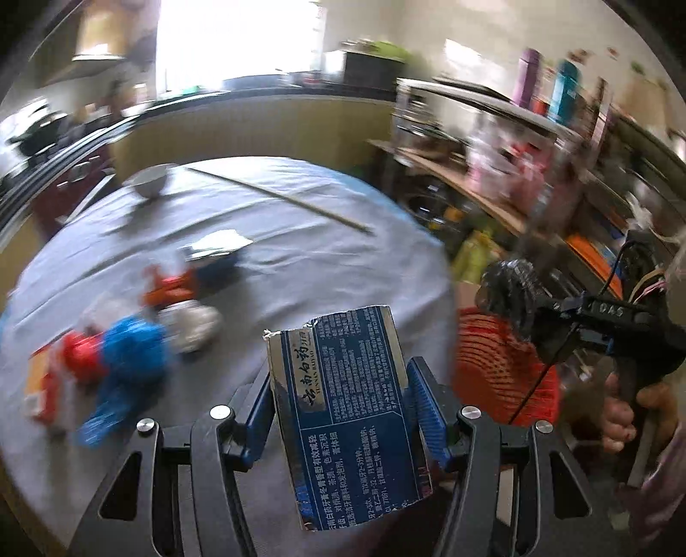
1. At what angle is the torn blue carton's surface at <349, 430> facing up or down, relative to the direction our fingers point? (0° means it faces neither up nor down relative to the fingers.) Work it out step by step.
Normal (right, down, forward): (0.07, -0.52, -0.85)
Fingers: (-0.01, -0.21, 0.98)
Result: Up by 43 degrees
